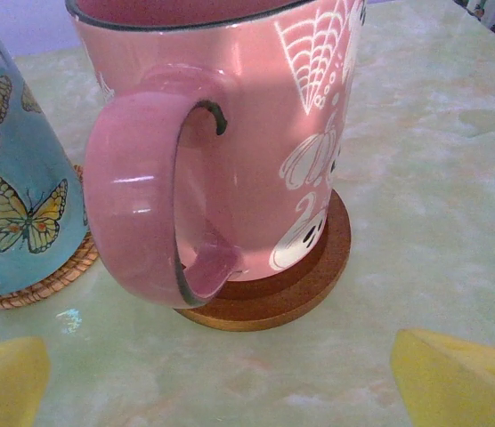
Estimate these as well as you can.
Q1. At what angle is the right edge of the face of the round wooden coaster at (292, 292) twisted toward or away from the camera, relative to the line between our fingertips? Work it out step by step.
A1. Normal (right, down, forward): (-0.04, -0.62, -0.79)
Line between the fingertips: (1.00, -0.03, 0.09)
Result: 6 degrees toward

